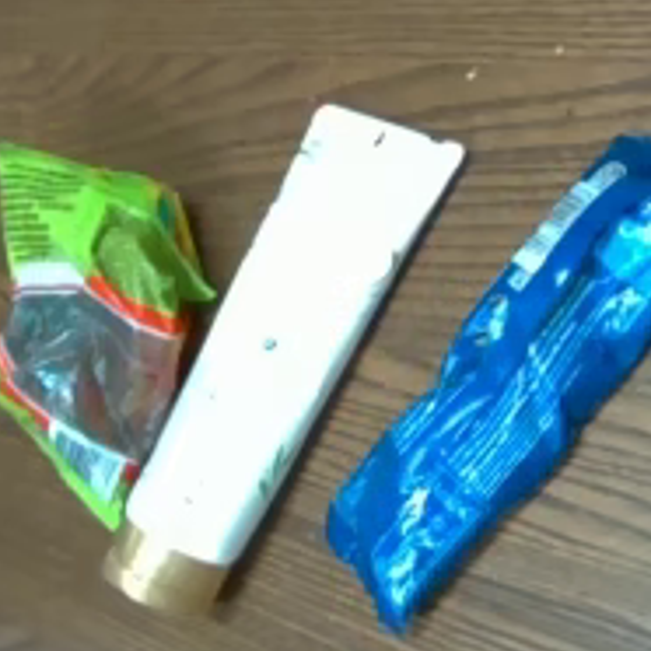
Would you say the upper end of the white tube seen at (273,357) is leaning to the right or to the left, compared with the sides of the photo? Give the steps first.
Ends: upper (406,116); lower (138,601)
Result: Right
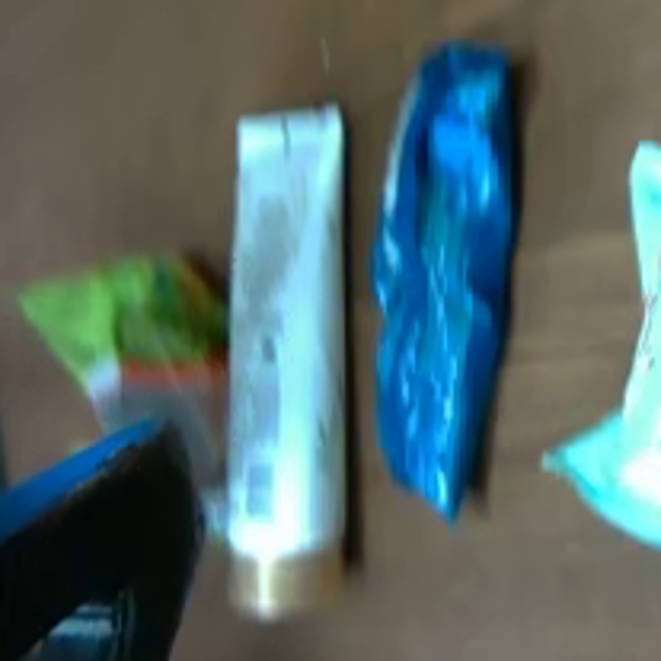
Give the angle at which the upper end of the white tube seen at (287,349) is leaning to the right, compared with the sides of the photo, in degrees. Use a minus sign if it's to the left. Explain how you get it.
Ends: upper (292,106); lower (282,617)
Result: 1
